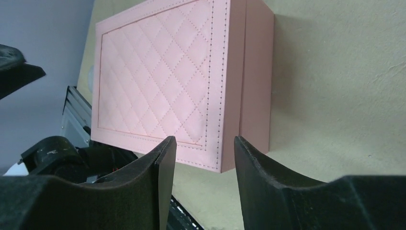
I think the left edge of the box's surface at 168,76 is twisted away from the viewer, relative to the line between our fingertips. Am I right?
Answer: Yes.
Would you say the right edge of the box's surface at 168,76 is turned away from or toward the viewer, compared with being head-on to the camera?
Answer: Toward.
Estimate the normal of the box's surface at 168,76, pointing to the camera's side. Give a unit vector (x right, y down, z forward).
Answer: (-0.60, -0.03, -0.80)
